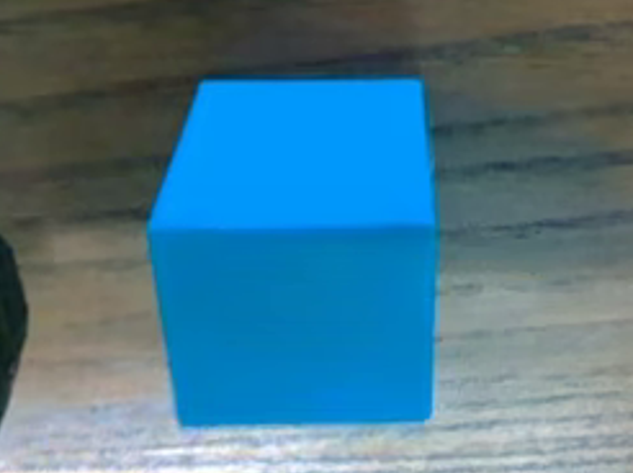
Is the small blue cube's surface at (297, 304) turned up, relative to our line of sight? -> nope
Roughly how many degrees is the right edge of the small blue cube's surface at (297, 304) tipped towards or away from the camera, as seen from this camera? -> towards by 6°
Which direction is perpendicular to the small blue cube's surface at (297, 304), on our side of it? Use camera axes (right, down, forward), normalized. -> [-0.06, 0.60, -0.80]
